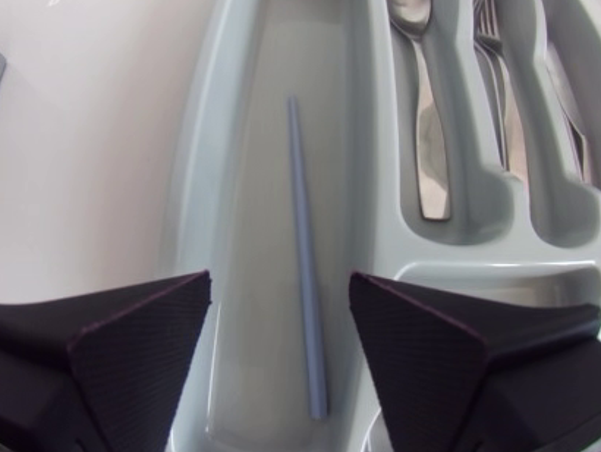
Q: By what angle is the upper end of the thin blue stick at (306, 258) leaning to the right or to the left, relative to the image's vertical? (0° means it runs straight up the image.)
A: 5 degrees to the left.
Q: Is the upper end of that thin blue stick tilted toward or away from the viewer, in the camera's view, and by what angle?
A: 12 degrees away from the viewer.
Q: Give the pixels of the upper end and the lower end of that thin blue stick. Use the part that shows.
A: (290, 96) and (319, 419)
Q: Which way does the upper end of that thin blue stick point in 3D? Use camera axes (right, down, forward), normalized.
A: x=-0.09, y=-0.96, z=0.26
